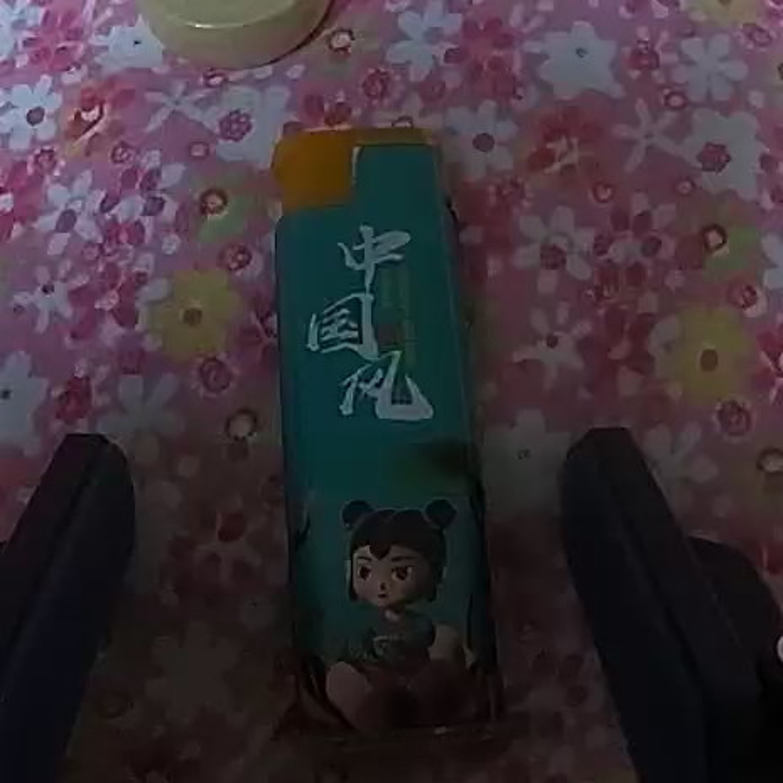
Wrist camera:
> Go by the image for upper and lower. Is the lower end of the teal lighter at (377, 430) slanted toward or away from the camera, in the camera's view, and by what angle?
toward the camera by 20 degrees
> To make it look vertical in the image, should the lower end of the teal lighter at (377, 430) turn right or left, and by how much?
turn it left by 3 degrees
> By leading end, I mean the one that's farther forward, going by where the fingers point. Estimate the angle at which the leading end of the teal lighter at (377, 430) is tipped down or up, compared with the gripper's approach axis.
up by 43 degrees
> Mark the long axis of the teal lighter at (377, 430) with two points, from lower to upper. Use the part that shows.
(395, 733) and (359, 125)
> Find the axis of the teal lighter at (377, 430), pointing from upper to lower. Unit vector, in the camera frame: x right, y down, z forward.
(0.06, 0.93, -0.35)
